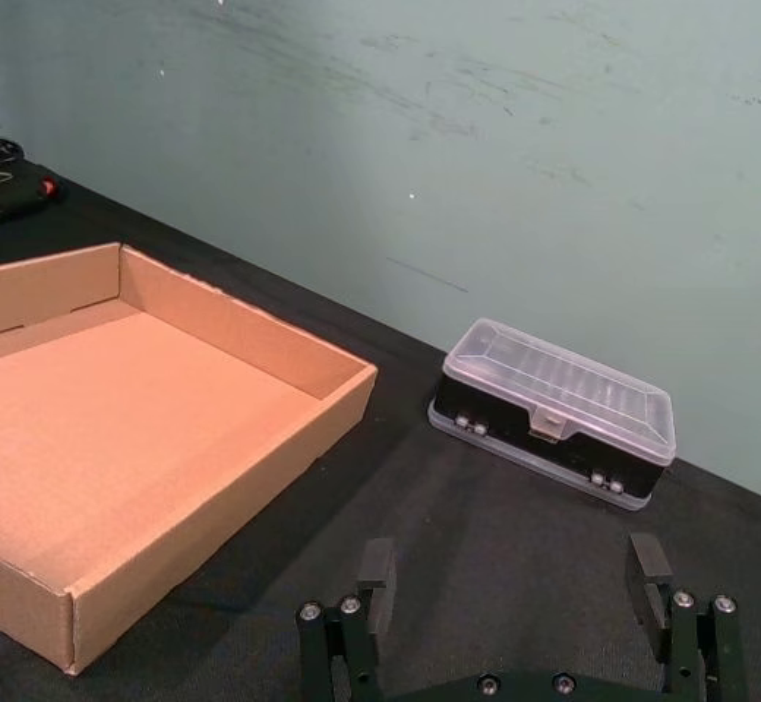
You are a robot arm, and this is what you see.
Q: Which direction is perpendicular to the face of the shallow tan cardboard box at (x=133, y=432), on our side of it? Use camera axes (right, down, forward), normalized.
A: (0.24, -0.85, -0.48)
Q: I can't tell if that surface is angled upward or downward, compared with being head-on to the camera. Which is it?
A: up
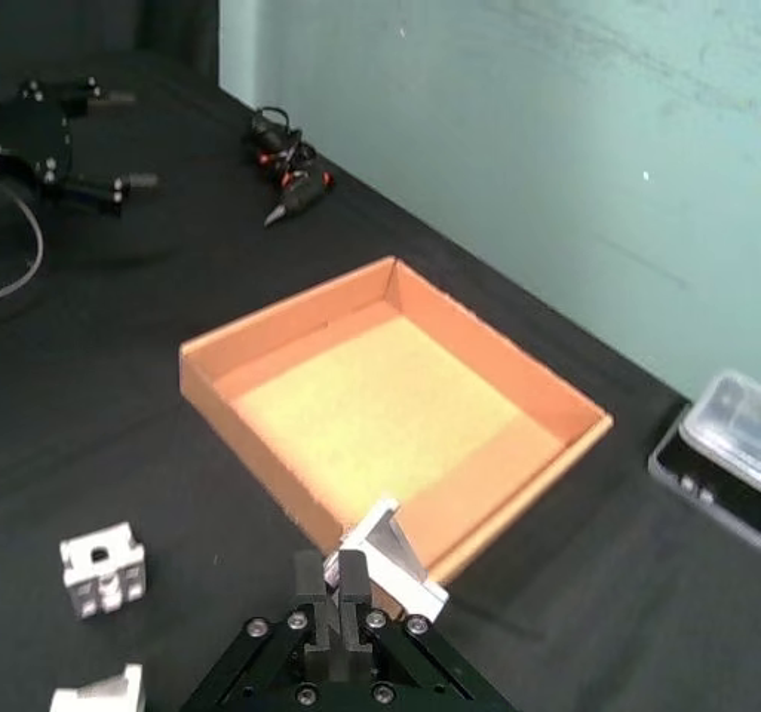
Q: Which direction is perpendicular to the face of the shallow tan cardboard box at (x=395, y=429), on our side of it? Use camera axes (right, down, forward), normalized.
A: (0.25, -0.70, -0.66)
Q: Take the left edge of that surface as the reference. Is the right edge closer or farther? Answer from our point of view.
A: farther
